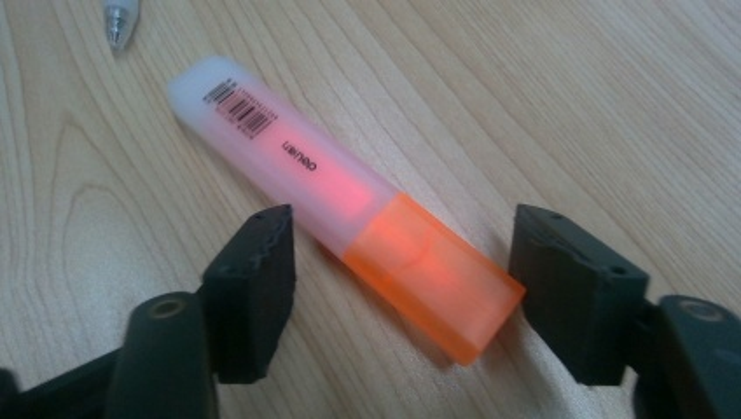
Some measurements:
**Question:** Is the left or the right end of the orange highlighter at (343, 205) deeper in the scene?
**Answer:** the left end

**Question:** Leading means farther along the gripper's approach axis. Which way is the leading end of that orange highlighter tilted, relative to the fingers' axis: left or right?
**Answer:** left

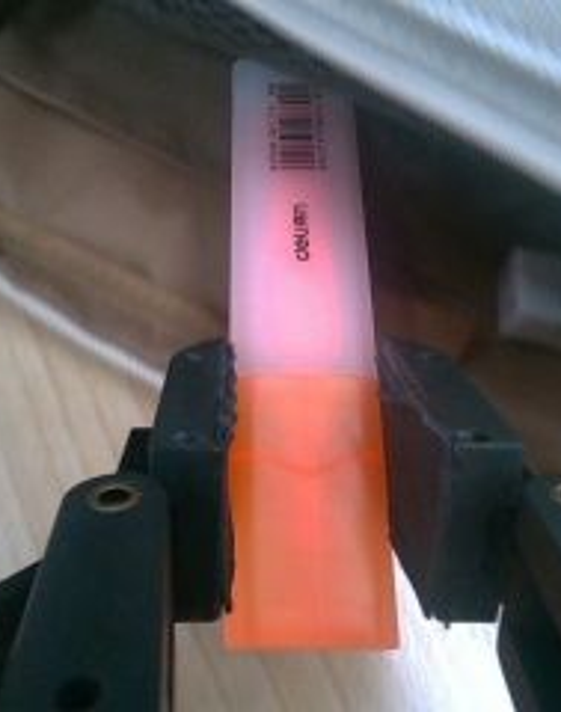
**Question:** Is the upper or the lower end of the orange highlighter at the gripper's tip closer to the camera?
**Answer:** the lower end

